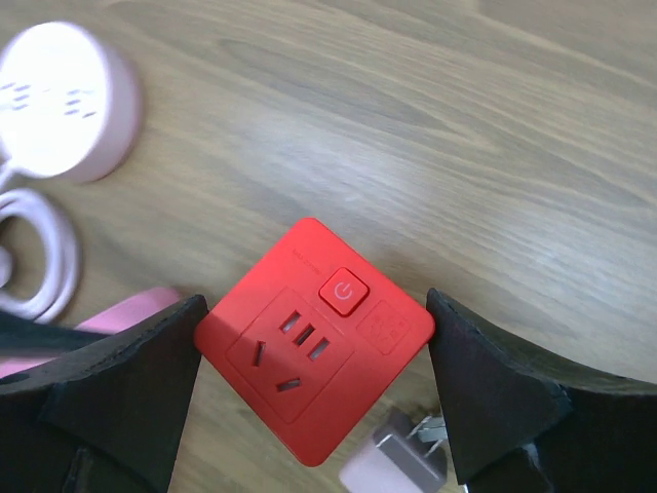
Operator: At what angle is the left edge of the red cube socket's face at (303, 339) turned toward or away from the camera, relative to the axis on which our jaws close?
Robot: away from the camera by 9°
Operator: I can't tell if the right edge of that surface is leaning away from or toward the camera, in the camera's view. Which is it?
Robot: toward the camera
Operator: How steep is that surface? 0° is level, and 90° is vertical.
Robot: 23°
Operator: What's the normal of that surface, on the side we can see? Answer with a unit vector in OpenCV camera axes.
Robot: x=-0.17, y=-0.35, z=-0.92
